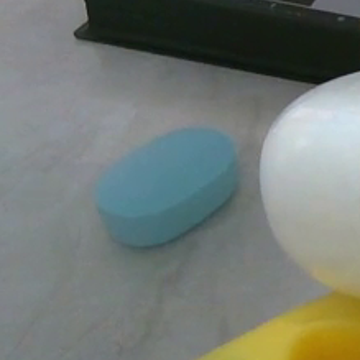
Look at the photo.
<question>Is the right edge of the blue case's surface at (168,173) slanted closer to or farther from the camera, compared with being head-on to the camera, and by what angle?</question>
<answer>12 degrees closer</answer>
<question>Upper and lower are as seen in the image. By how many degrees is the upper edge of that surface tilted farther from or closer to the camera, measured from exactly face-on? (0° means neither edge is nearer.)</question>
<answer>44 degrees farther</answer>
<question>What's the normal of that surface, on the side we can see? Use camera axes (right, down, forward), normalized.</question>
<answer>x=-0.15, y=-0.68, z=-0.72</answer>
